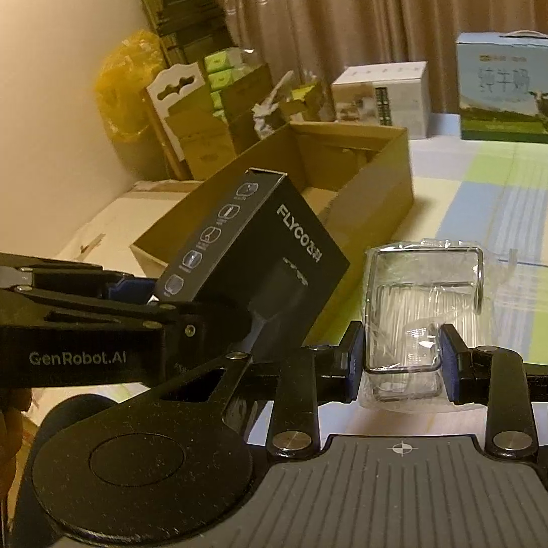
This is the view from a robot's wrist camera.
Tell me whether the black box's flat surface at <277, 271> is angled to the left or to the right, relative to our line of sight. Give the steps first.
Normal (right, down, forward): x=0.52, y=0.11, z=-0.85
Result: right
